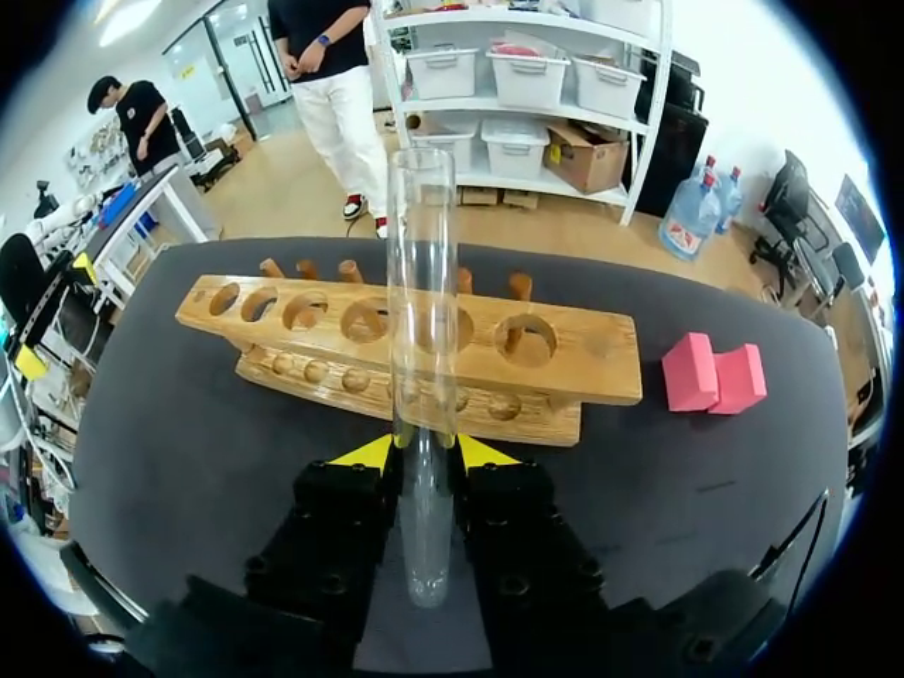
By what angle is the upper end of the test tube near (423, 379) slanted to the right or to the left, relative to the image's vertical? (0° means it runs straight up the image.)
1° to the left
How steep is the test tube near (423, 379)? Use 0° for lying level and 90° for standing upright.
32°
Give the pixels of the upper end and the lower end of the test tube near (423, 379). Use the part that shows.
(420, 148) and (432, 606)
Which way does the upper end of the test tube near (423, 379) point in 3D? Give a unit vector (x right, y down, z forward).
[-0.02, -1.00, -0.06]
